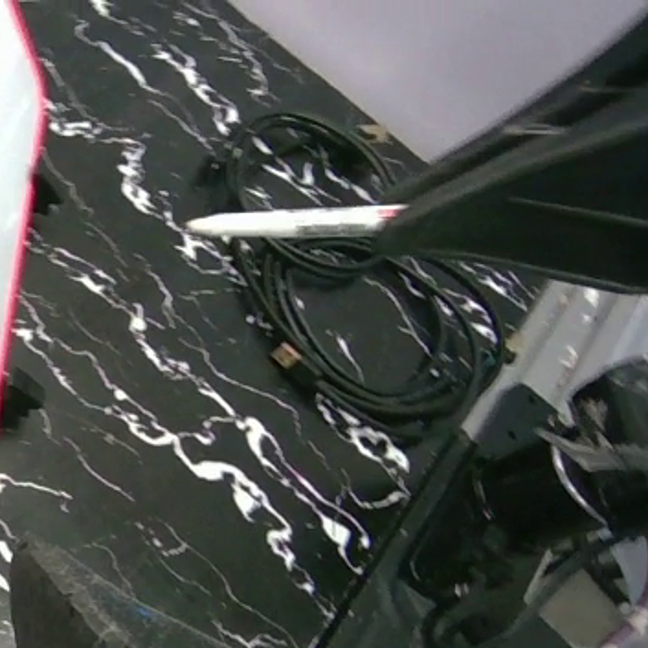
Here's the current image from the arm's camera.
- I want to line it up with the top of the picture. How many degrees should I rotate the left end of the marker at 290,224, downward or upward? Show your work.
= Ends: left 188,227; right 403,220
Result: Turn it upward by 2 degrees.
